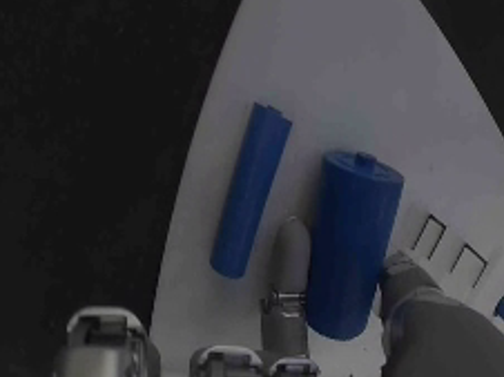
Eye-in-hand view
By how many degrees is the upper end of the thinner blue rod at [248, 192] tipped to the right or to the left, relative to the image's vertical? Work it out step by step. Ends: upper [274, 108]; lower [225, 277]
Result: 16 degrees right.
